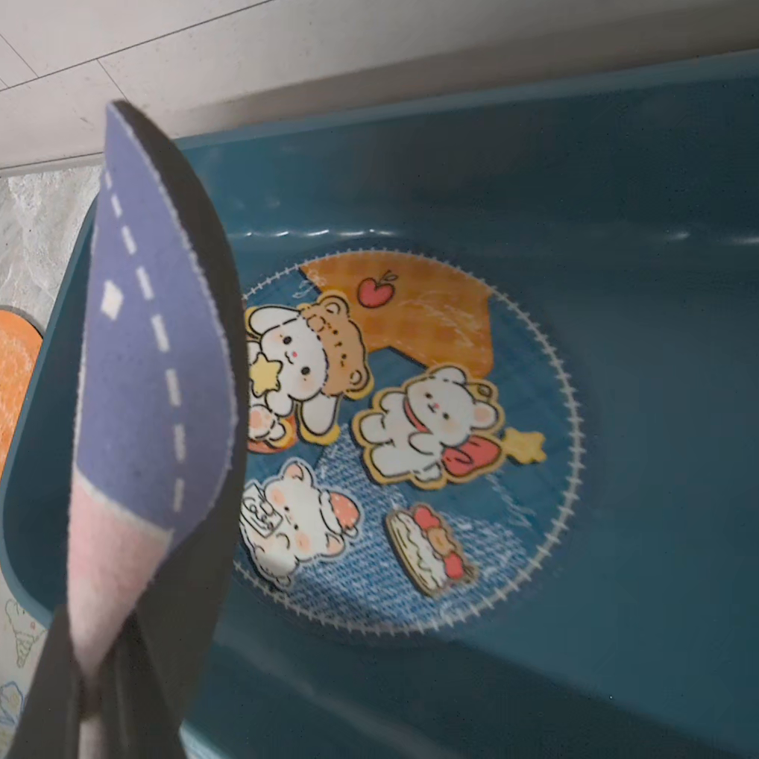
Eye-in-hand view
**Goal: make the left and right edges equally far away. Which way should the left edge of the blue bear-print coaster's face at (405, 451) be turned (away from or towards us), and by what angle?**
turn it towards us by 6 deg

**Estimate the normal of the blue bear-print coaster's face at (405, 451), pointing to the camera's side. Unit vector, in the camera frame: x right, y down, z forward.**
x=-0.14, y=-0.24, z=-0.96

